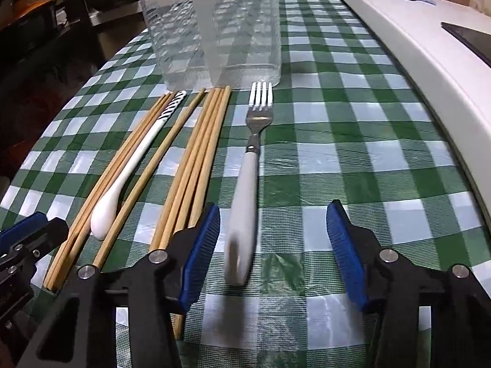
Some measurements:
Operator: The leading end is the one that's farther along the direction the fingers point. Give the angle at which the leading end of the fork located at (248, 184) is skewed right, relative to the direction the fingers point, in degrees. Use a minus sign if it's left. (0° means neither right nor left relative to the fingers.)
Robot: 3
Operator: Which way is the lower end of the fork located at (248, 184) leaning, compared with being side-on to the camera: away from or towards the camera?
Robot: Towards.
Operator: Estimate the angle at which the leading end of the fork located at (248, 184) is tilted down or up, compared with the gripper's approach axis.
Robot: Up by 27°.
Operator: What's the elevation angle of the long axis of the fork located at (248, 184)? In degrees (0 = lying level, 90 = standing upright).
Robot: 3°.
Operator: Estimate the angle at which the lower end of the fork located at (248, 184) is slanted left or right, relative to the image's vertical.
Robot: Left by 9°.
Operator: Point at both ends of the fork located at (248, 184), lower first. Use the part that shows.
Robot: (233, 285) and (264, 82)
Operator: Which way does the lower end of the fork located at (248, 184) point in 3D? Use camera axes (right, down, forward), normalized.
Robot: x=-0.13, y=0.77, z=-0.63
